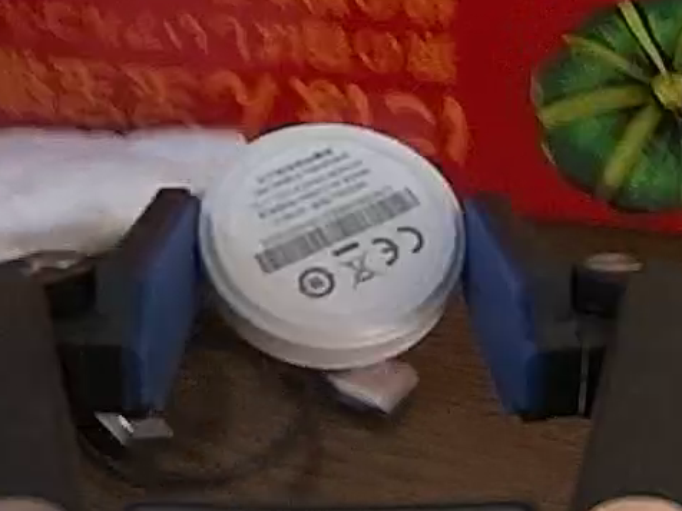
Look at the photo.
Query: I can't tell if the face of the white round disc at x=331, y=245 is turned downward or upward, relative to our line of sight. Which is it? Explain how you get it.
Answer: Normal (right, down, forward): (-0.01, -0.61, -0.79)
Result: Up
